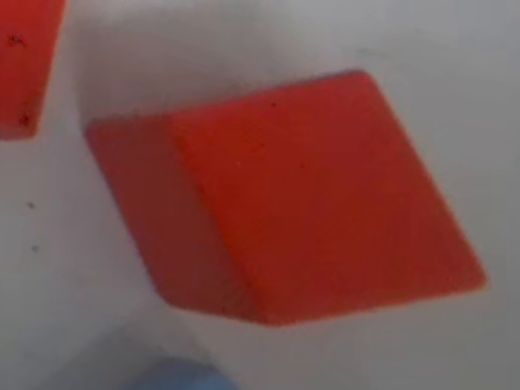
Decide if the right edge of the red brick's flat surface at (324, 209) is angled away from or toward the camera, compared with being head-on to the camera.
Away

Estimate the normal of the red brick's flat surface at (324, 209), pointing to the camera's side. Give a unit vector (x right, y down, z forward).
(0.46, -0.02, -0.89)

